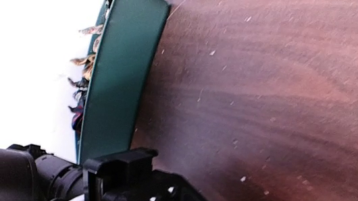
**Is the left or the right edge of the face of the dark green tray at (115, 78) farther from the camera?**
right

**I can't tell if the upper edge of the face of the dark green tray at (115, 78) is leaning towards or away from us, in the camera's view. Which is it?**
towards

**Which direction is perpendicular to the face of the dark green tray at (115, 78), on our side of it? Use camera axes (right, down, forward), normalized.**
x=0.50, y=0.33, z=-0.80

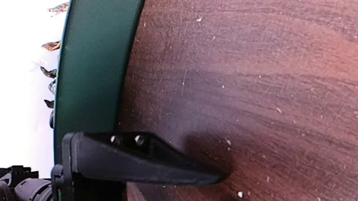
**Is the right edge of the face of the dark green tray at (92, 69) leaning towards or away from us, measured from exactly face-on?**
away

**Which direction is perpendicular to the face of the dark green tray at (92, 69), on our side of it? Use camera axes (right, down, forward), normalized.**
x=0.49, y=0.36, z=-0.79

